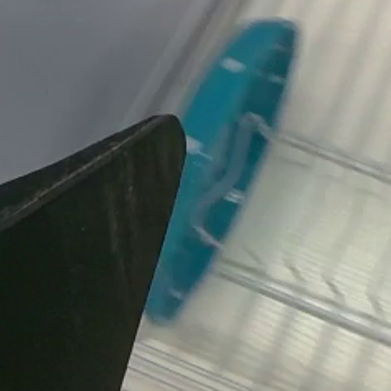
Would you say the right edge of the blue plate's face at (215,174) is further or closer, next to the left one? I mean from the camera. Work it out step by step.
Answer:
Normal (right, down, forward): x=0.88, y=0.40, z=-0.25
Result: Further.
